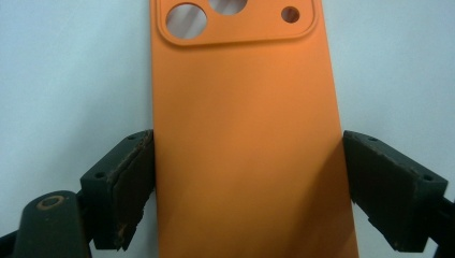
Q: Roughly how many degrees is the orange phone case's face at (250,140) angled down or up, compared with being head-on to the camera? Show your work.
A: Normal (right, down, forward): (0.02, -0.14, -0.99)
Result: up by 5°
